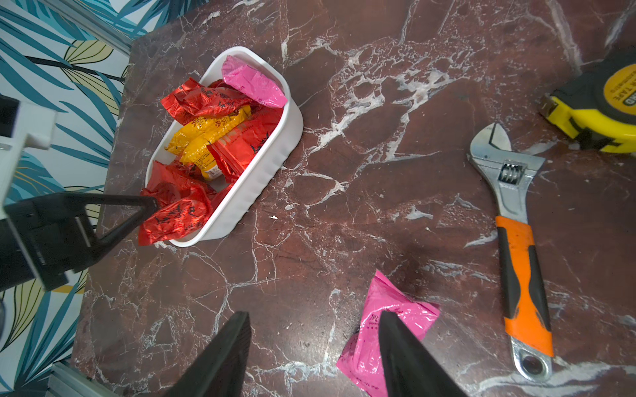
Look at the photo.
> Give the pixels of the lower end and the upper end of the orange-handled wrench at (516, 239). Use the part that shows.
(537, 381) and (499, 122)
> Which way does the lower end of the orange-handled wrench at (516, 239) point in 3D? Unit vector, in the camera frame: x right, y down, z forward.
(-0.02, 0.98, -0.19)
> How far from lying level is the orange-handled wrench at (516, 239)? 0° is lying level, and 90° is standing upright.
1°.
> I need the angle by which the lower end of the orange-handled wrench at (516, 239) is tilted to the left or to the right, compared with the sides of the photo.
8° right.
